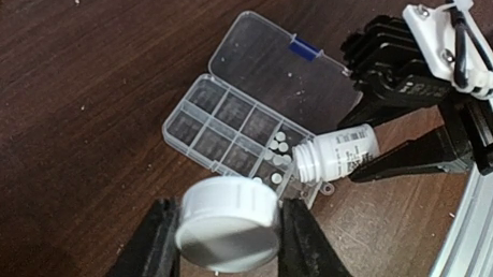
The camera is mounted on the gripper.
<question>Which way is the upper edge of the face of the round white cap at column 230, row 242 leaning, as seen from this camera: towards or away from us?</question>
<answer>Towards.</answer>
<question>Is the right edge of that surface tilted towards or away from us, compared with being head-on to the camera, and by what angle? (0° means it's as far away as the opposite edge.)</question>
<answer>3° towards.</answer>
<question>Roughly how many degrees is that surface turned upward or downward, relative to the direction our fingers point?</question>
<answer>4° up.</answer>
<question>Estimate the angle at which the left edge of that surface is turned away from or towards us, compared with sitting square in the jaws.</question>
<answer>2° away.</answer>
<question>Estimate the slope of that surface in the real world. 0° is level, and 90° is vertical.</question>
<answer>59°.</answer>
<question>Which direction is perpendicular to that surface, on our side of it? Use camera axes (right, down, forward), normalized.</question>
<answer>x=0.01, y=0.60, z=-0.80</answer>
